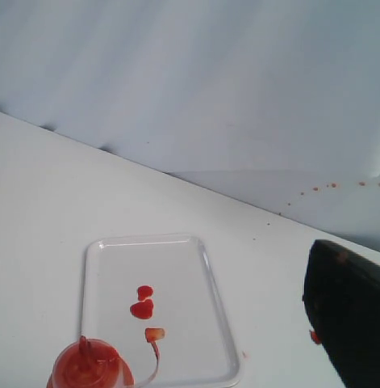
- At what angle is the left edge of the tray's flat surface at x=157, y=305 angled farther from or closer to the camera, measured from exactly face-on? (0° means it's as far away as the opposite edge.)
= Closer by 2°
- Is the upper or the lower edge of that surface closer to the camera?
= Lower
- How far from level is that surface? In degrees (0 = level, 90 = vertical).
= 0°
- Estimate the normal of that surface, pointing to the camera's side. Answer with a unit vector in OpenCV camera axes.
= x=0.07, y=-0.81, z=-0.58
